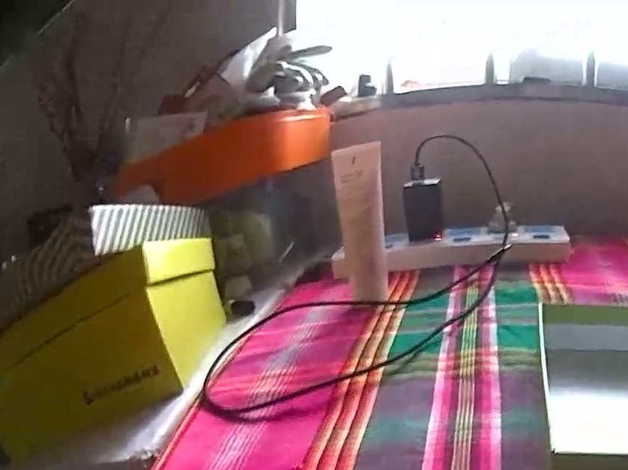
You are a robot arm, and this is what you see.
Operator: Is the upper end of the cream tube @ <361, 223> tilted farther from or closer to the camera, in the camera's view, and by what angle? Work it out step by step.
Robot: Ends: upper <354, 145>; lower <371, 302>
Axis, lower to upper (right, down, forward): [-0.19, -0.98, -0.07]
Result: closer by 4°
